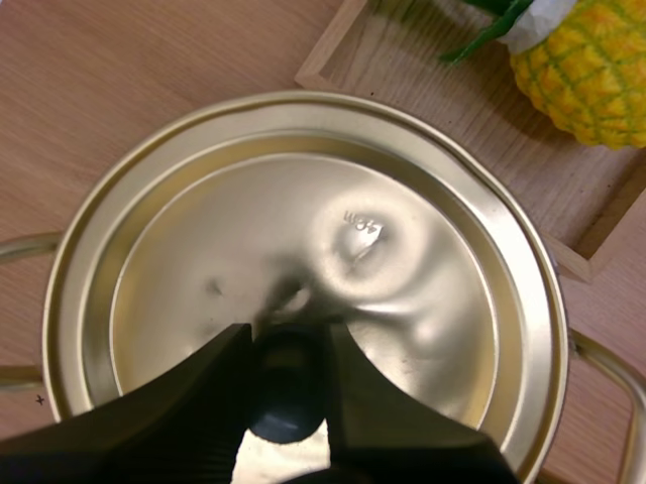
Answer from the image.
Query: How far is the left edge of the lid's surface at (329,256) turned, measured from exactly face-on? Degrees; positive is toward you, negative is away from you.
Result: -5
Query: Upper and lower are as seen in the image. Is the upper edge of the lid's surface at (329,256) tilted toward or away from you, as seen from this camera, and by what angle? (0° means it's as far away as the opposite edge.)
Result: Toward me by 9°.
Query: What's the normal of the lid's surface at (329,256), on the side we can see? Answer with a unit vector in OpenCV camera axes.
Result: [-0.10, 0.12, -0.99]
